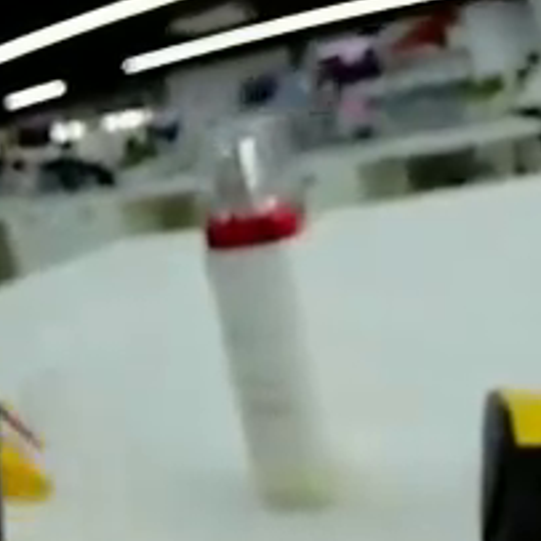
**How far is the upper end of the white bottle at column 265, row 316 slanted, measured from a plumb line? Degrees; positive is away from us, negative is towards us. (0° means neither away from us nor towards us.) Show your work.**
Ends: upper column 239, row 120; lower column 291, row 509
Axis, lower to upper (right, down, forward): [-0.13, -0.98, -0.17]
Up: [-0.19, -0.96, -0.23]
Result: 3

